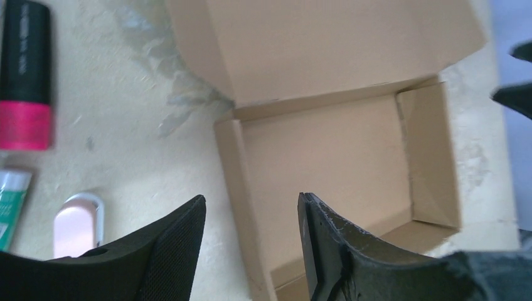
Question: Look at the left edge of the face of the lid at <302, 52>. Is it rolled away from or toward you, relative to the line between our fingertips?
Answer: Toward

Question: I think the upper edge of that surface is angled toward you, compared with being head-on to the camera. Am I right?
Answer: Nope

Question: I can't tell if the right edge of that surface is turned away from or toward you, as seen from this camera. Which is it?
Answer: Away

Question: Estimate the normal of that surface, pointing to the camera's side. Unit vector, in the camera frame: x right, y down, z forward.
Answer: [0.35, -0.24, -0.90]

